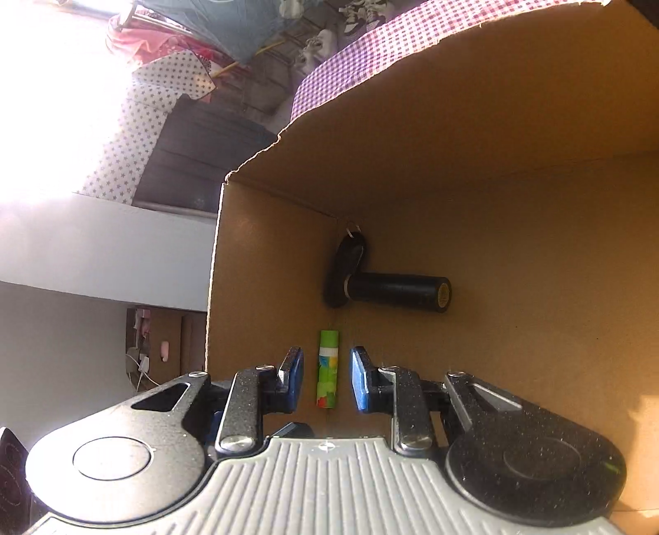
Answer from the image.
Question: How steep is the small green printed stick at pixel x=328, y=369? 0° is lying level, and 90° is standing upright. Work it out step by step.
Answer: Ends: lower x=326, y=408; upper x=329, y=330
Axis, upper to lower (right, down, forward): [-0.03, 0.99, -0.14]
Up: [-0.71, -0.16, -0.68]
Result: 2 degrees.

